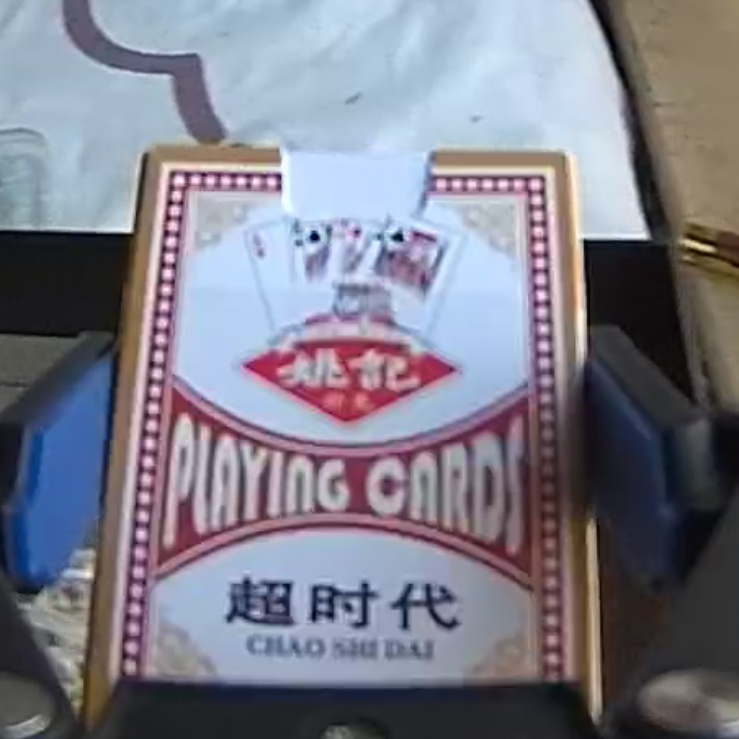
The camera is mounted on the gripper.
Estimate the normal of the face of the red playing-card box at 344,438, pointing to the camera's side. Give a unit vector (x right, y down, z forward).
[-0.02, -0.34, -0.94]

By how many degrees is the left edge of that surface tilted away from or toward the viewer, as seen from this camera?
away from the viewer by 2 degrees

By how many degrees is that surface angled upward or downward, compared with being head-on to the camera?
upward by 17 degrees

